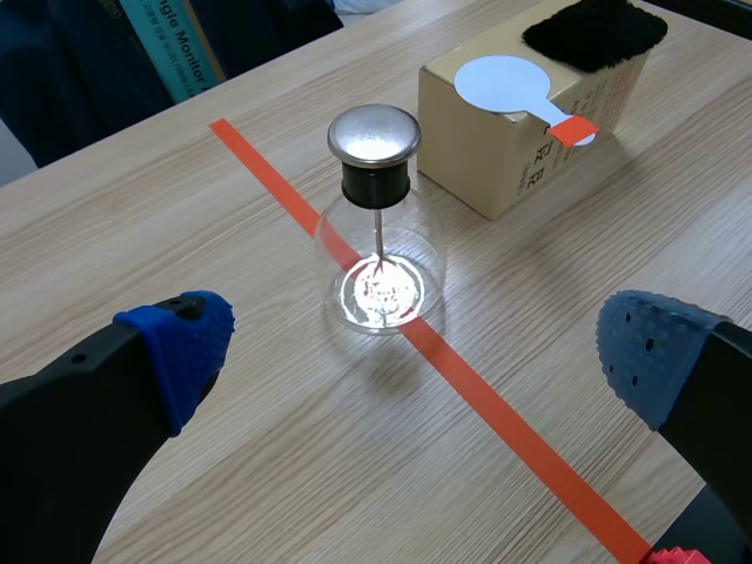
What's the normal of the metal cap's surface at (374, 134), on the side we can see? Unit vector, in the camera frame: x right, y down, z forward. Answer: [-0.02, -0.53, -0.85]
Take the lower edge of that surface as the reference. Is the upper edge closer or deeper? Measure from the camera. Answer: Deeper.
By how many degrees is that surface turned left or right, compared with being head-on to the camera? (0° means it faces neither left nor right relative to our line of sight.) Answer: 2° left.
